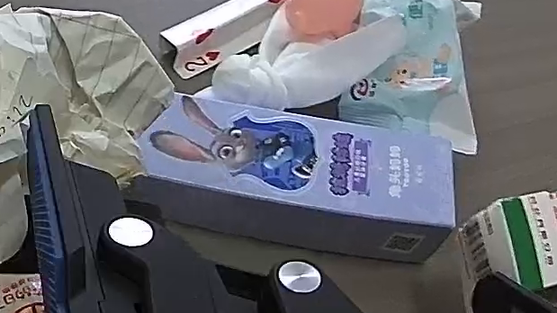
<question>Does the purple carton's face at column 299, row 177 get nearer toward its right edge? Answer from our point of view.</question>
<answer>No.</answer>
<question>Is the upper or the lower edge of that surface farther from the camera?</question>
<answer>Upper.</answer>
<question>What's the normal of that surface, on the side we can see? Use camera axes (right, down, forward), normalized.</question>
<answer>x=0.19, y=-0.56, z=-0.81</answer>
